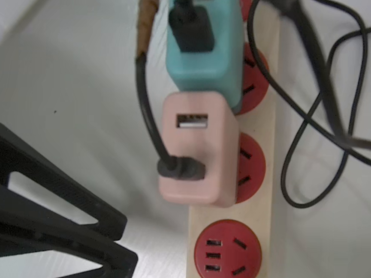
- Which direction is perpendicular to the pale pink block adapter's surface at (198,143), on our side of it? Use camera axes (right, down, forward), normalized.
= (-0.25, -0.25, -0.94)
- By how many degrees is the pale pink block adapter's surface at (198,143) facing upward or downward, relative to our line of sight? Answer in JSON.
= {"direction": "up", "degrees": 14}
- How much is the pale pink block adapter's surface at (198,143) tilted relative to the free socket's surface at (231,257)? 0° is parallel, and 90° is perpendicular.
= 2 deg.
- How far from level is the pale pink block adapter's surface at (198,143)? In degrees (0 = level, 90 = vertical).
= 2 deg.
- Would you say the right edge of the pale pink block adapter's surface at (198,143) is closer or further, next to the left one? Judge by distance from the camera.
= Closer.
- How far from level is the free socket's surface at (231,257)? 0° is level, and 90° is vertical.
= 0 deg.
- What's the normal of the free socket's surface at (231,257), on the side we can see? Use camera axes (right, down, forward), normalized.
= (-0.24, -0.23, -0.95)
